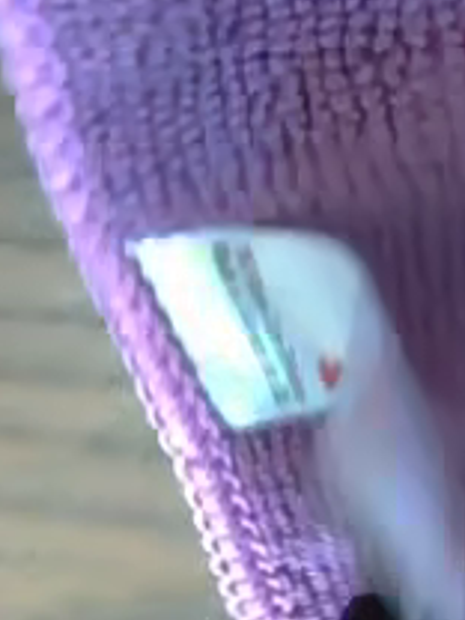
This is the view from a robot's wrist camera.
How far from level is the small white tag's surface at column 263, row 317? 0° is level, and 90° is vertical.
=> 1 deg.
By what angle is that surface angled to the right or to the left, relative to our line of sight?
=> 20 deg left.
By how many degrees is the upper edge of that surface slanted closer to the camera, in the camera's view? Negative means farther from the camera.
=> 34
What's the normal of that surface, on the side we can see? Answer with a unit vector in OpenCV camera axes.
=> (-0.31, 0.53, -0.79)
